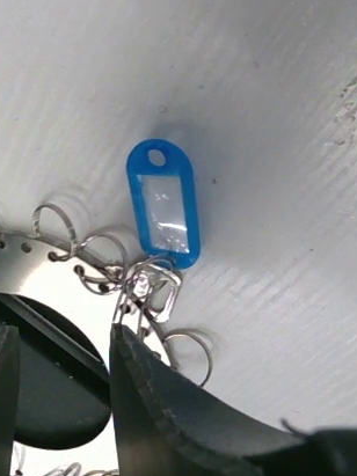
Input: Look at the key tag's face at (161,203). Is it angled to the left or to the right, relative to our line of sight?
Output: left
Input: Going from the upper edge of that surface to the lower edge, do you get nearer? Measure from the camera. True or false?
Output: false
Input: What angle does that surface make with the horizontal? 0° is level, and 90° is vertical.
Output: 13 degrees
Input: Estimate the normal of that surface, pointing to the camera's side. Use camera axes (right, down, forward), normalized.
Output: (-0.23, 0.56, -0.80)
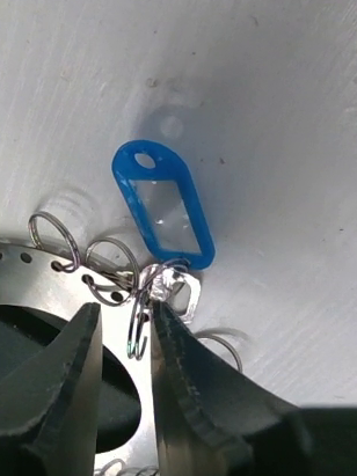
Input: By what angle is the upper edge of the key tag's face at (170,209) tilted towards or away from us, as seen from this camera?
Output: towards by 29 degrees
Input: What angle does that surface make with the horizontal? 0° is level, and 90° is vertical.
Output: 2 degrees
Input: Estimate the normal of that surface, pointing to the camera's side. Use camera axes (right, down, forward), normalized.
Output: (-0.23, 0.52, -0.82)
